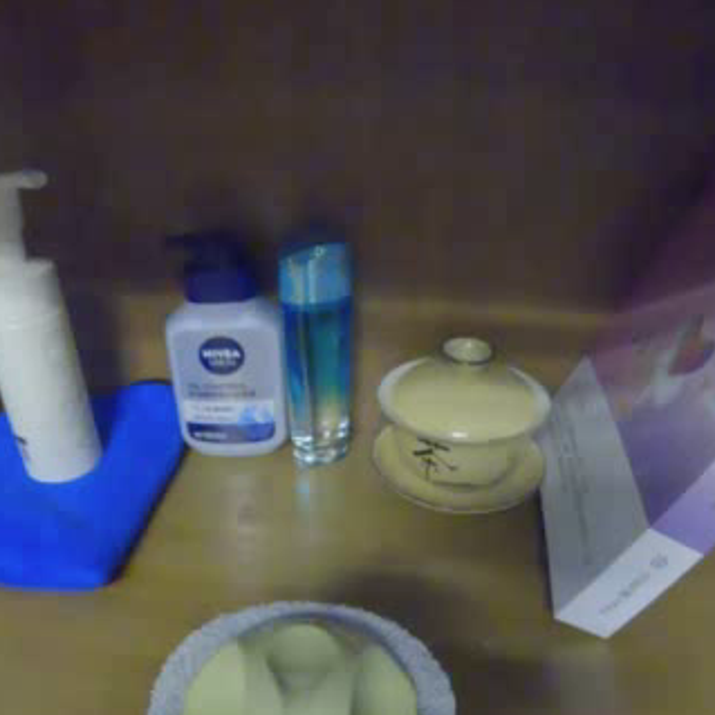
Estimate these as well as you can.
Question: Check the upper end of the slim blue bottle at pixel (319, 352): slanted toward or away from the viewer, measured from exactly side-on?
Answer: Toward the viewer

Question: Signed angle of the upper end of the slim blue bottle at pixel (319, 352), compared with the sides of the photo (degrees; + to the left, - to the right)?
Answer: 2

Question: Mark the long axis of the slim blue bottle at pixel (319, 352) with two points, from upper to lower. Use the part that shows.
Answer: (315, 239) and (321, 467)

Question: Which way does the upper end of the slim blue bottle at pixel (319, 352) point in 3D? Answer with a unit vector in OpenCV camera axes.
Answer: (0.01, -0.86, -0.50)

